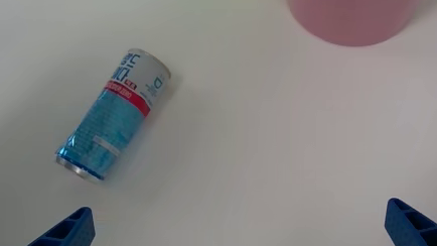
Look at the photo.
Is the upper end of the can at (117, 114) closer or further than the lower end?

further

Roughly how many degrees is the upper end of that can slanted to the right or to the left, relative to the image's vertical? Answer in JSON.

{"direction": "right", "degrees": 34}

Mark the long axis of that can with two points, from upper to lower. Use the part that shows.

(156, 58) and (76, 174)

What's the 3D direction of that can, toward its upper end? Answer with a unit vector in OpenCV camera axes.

x=0.47, y=-0.83, z=0.31

